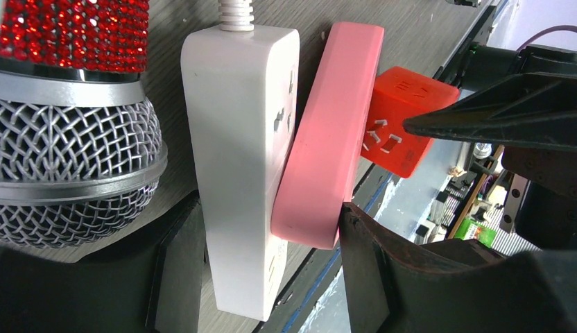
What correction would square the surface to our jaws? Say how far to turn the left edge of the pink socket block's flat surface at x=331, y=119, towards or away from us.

Turn it towards us by 5°

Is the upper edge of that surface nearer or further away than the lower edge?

Further away

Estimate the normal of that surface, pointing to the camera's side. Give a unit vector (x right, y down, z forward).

[-0.06, -0.43, -0.90]

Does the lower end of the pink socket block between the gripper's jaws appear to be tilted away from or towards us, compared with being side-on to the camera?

Towards

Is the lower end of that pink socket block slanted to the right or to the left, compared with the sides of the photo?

Left

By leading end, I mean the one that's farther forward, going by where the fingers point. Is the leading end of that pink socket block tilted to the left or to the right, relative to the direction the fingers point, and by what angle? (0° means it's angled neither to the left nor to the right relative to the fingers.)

Right by 19°

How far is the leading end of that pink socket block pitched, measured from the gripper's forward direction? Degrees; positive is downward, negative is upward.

-16

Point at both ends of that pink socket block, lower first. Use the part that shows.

x=299, y=243 and x=363, y=23

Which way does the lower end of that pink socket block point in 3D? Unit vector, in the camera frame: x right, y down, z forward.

[-0.30, 0.87, -0.39]

